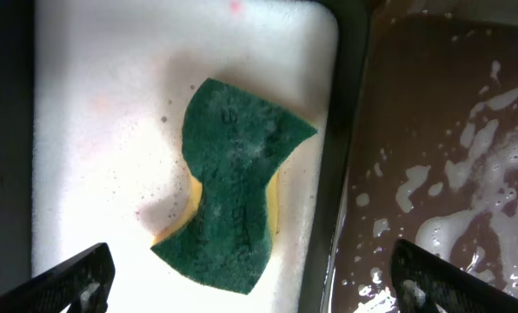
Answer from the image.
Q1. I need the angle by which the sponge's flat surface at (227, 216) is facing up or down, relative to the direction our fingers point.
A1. up by 19°

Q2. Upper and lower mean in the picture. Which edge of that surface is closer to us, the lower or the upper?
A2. upper

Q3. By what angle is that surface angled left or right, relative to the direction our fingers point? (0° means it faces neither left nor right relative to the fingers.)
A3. right by 5°

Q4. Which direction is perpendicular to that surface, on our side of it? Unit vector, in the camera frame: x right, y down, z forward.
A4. x=0.11, y=0.12, z=-0.99

